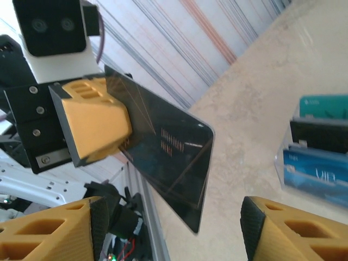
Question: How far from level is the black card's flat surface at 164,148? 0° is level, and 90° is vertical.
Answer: 53°

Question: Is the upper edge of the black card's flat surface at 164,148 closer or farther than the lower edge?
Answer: closer

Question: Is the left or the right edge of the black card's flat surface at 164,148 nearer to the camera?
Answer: the right edge

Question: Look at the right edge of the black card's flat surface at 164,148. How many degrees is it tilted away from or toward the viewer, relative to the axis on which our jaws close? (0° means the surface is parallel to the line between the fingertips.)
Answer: toward the viewer by 51°

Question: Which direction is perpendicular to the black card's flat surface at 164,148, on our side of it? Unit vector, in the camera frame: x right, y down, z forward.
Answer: (-0.78, 0.29, -0.56)

